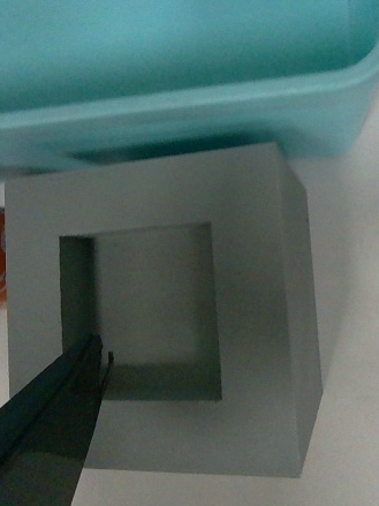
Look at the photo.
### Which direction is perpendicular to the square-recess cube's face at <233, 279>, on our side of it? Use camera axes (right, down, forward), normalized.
[-0.36, -0.04, -0.93]

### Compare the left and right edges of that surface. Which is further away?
The left edge

